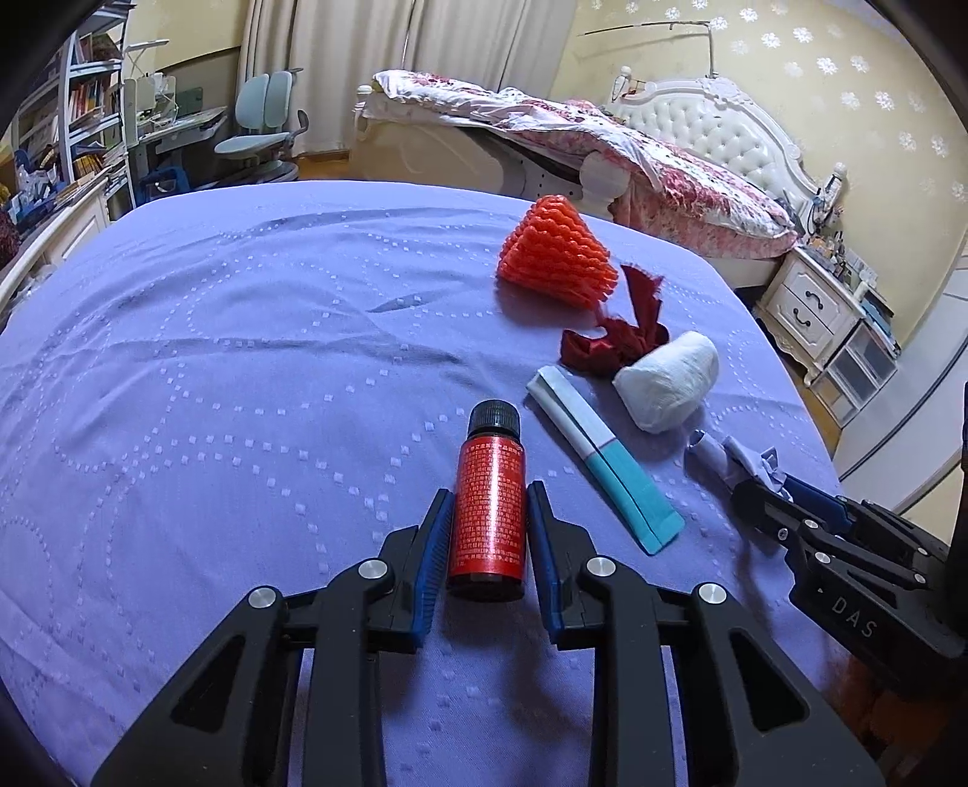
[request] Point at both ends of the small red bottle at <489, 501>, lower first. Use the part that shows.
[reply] <483, 601> and <494, 399>
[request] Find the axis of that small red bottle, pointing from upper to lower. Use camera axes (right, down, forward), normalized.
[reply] [-0.06, 0.70, -0.71]
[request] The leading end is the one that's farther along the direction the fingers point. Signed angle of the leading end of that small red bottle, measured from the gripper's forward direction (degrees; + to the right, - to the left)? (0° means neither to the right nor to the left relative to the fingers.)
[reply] 4
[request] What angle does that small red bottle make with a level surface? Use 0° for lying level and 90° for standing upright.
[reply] 3°
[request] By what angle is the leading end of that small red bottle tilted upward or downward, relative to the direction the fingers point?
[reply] 31° up
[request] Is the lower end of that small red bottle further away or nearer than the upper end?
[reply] nearer
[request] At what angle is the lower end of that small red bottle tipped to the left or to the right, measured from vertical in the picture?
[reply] 3° left
